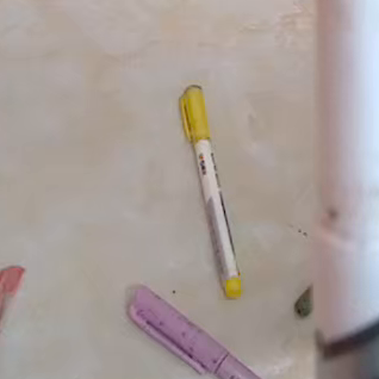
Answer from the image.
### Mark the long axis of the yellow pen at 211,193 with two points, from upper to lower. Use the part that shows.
187,86 and 235,298

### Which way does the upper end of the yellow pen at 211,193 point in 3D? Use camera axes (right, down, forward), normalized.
[-0.17, -0.80, 0.58]

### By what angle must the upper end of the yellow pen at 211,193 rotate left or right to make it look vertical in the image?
turn it 13 deg right

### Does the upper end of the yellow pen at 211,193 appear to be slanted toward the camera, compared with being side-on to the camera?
no

